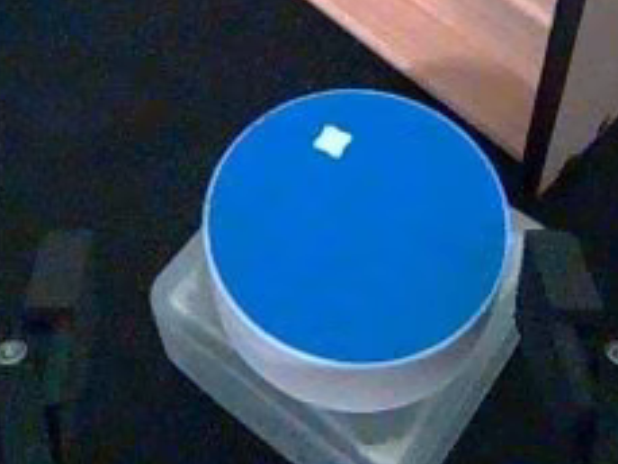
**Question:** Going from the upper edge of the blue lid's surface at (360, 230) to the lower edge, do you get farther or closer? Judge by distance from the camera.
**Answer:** closer

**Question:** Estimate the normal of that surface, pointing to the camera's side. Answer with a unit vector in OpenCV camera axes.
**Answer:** [-0.03, -0.46, -0.89]

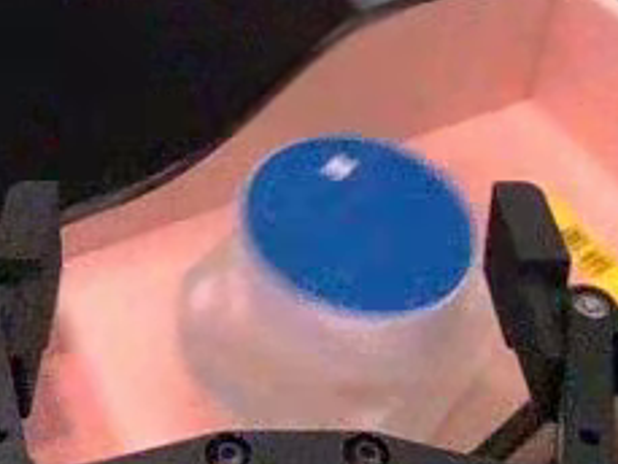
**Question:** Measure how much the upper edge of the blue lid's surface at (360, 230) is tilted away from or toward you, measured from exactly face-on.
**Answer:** away by 43°

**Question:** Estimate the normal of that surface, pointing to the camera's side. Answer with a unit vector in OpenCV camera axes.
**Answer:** [0.08, -0.68, -0.73]

